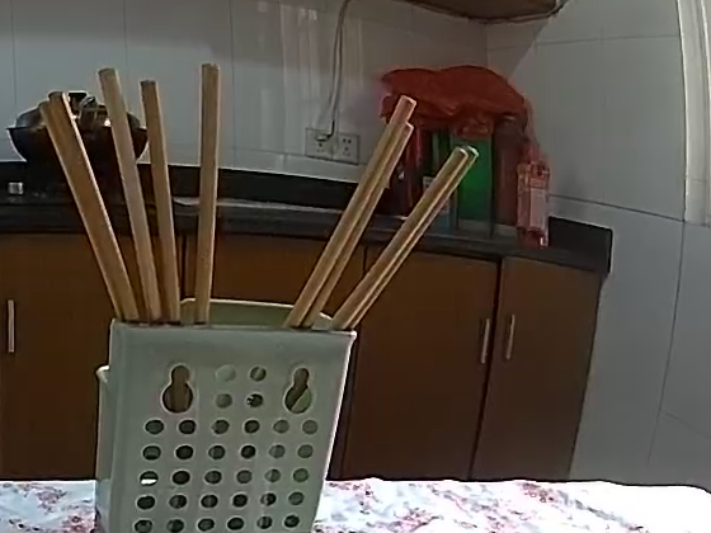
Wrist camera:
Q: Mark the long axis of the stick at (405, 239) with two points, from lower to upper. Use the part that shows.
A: (338, 331) and (470, 146)
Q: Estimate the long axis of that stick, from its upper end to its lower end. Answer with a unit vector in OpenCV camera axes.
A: (-0.59, 0.78, 0.19)
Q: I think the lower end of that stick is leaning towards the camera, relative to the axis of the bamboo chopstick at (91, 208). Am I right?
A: yes
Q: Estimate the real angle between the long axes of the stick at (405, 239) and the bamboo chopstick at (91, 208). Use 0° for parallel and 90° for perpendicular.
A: 44 deg
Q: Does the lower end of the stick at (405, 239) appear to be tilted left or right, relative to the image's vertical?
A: left
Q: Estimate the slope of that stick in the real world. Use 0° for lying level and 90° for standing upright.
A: 59 deg
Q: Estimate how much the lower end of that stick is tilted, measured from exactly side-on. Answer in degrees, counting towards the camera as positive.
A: -7
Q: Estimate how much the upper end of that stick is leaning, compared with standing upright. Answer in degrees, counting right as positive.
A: 31
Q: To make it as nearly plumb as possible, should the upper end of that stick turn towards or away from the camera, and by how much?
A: turn it 6 deg away from the camera
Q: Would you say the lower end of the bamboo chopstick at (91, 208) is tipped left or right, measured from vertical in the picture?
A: right
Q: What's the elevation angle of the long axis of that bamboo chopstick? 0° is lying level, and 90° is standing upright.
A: 63 deg
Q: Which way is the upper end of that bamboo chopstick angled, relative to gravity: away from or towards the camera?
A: towards the camera
